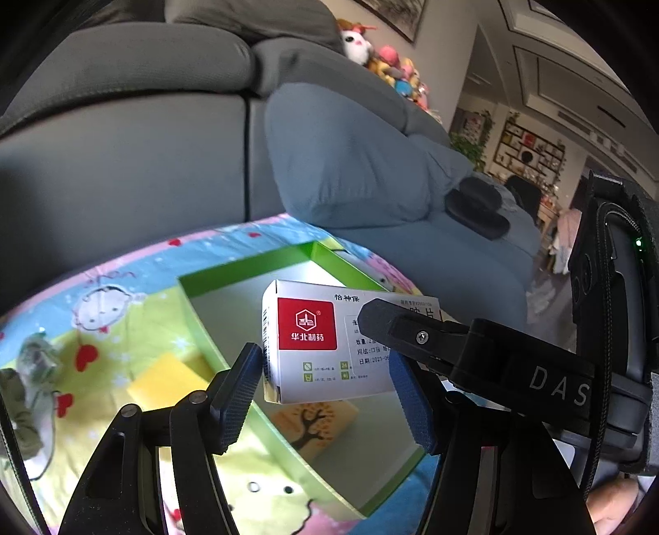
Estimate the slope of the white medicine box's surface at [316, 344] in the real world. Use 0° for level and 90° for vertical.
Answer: 37°.
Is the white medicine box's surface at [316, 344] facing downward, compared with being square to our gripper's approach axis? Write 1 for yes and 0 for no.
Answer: 0
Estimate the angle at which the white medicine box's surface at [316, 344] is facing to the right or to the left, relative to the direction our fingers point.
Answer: To the right by 24°.
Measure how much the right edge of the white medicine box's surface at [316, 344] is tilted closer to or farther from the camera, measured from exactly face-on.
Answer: Farther from the camera by 19°.
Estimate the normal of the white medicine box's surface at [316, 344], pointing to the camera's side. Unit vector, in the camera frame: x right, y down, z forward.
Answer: (0.38, -0.35, -0.86)
